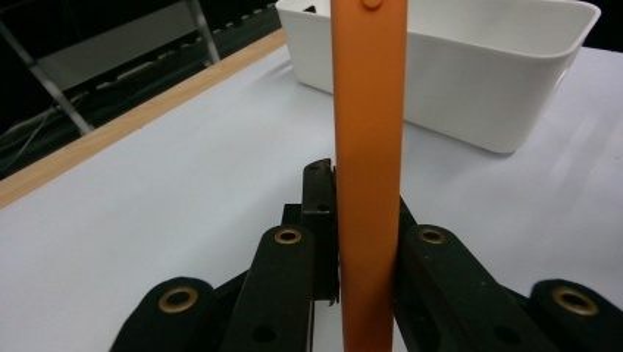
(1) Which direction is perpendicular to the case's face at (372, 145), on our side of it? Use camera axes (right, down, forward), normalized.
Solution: x=-0.05, y=0.32, z=-0.95
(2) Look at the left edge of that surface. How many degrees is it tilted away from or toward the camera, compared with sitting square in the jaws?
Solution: 3 degrees away
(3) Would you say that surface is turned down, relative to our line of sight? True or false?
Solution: true
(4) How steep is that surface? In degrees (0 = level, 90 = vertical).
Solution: 62 degrees
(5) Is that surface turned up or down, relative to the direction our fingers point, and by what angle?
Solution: 0 degrees
